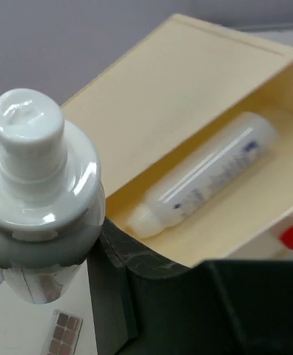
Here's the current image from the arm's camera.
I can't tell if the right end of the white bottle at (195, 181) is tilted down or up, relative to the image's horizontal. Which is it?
up
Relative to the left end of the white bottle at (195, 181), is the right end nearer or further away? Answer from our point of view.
further away
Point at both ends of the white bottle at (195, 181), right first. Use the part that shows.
(267, 121) and (133, 231)
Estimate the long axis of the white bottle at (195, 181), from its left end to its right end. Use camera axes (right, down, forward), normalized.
(0.74, -0.66, 0.10)
